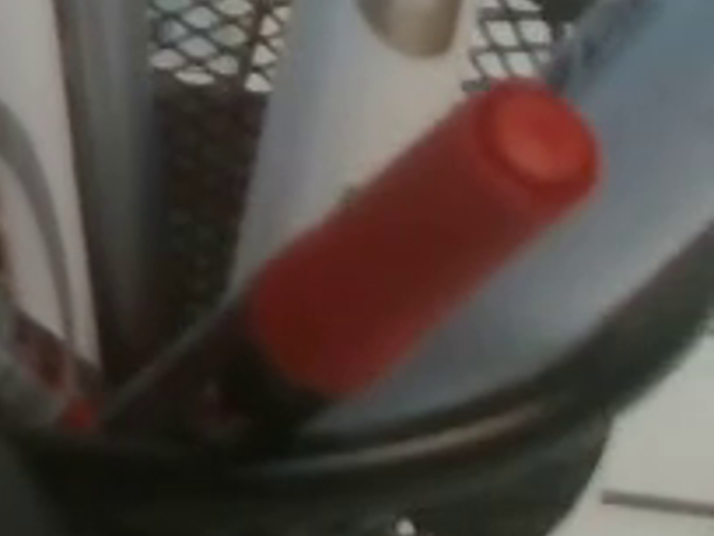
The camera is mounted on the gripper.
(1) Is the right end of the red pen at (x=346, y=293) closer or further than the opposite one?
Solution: Closer
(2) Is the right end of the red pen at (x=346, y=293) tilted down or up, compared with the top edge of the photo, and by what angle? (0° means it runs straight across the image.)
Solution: Up by 36 degrees
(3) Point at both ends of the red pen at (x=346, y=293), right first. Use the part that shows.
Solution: (x=584, y=120) and (x=124, y=455)
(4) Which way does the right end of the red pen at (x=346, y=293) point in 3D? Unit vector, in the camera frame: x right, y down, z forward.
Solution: (0.51, -0.41, -0.76)
